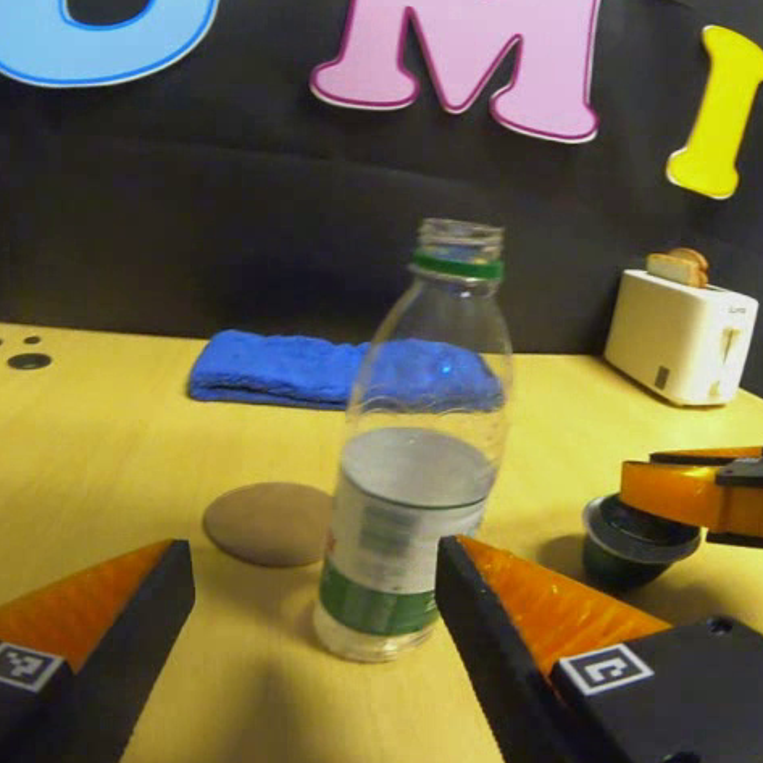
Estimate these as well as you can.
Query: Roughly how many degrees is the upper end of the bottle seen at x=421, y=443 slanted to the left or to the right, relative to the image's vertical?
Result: 15° right.
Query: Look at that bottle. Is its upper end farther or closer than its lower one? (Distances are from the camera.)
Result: Closer.
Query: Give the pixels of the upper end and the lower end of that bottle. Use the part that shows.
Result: x=467, y=222 and x=353, y=659
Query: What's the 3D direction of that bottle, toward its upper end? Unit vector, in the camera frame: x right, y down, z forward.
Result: [0.16, -0.94, -0.30]
